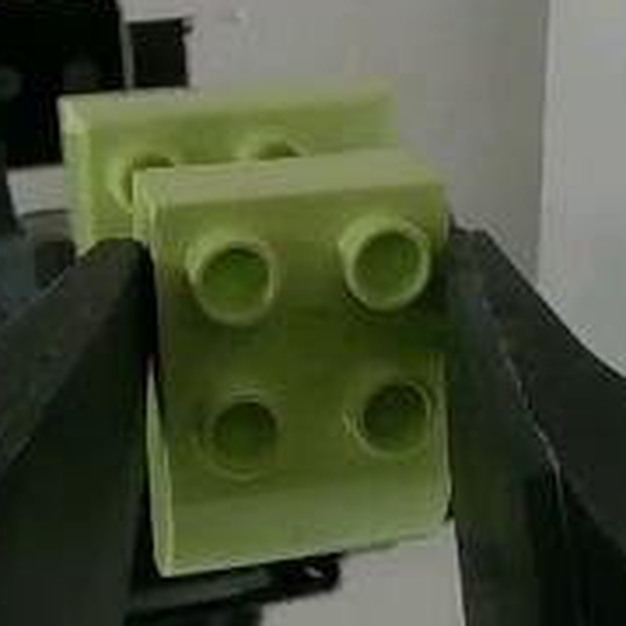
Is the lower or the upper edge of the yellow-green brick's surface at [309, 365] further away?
Lower.
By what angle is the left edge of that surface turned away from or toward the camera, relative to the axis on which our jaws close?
Toward by 10°.
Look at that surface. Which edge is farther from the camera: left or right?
Right.
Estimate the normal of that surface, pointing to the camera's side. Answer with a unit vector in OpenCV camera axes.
(0.14, 0.26, -0.96)
